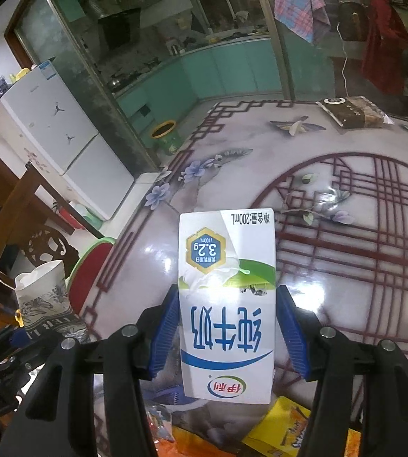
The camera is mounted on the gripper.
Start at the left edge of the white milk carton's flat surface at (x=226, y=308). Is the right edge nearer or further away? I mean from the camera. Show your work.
Normal (right, down, forward): [-0.31, -0.18, -0.93]
Result: Nearer

